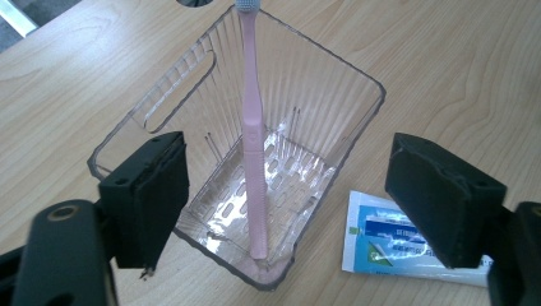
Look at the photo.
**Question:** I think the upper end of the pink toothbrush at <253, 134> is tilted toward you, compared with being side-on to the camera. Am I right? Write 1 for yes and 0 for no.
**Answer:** 1

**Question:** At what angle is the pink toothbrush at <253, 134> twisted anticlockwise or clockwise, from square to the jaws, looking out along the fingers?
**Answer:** anticlockwise by 2°

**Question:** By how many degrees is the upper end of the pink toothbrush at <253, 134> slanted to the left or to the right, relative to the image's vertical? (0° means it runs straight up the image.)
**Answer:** to the left by 3°

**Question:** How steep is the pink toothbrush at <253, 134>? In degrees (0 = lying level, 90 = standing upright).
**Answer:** 40°

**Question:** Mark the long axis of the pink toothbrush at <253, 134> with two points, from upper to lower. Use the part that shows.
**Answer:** <245, 0> and <260, 259>

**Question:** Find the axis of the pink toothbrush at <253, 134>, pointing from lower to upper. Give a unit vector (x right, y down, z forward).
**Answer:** [-0.04, -0.95, -0.31]

